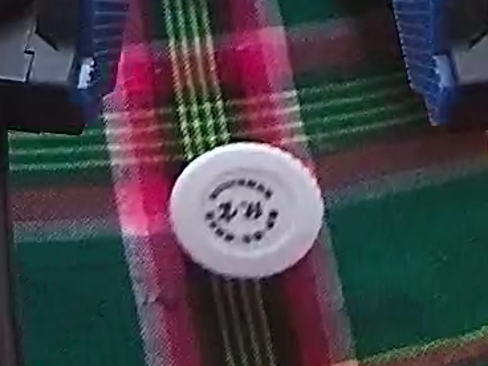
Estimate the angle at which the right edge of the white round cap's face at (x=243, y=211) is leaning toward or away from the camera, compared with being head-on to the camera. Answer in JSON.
{"direction": "away", "degrees": 4}
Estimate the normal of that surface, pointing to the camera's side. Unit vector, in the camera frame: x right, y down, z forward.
[0.07, -0.01, -1.00]
